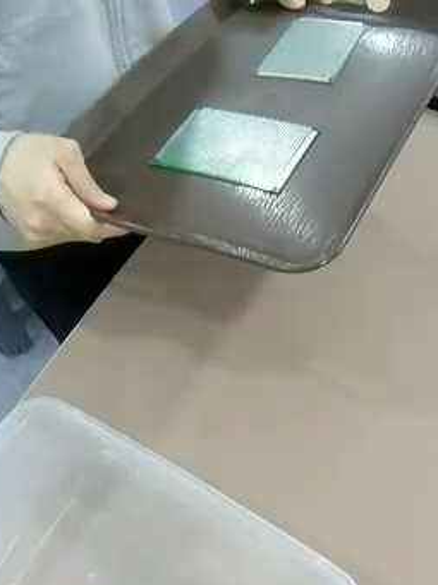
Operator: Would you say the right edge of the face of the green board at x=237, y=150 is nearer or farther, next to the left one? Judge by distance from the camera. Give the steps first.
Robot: Normal (right, down, forward): [-0.25, -0.58, -0.77]
Result: Nearer.
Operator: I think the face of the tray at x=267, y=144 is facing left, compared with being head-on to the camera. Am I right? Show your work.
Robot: Normal (right, down, forward): [-0.25, -0.59, -0.77]
Result: Yes.
